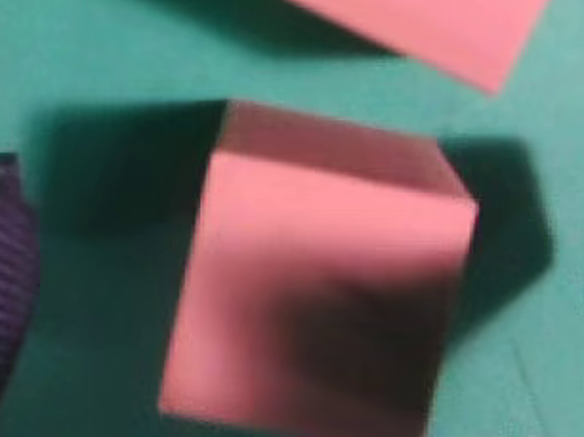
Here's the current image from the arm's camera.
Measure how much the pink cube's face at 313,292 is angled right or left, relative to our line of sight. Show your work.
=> Normal (right, down, forward): x=0.01, y=0.34, z=-0.94
Result: 2° right.
